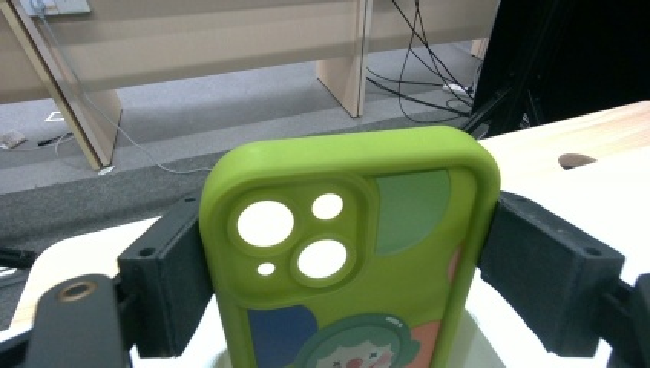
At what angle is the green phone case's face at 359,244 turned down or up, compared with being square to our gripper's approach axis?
7° down

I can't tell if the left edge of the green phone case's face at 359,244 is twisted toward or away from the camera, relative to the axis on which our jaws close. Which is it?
Toward

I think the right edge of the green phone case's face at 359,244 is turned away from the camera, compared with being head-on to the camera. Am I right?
Yes

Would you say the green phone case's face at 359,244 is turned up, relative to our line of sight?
No

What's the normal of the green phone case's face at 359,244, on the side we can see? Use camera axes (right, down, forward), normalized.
(0.18, 0.42, -0.89)

